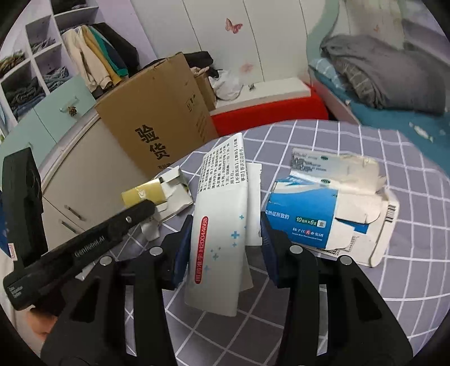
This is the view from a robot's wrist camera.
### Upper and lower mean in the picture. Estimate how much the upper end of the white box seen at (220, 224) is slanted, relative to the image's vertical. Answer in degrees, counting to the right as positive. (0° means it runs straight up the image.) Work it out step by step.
Ends: upper (229, 132); lower (212, 315)
Result: 5

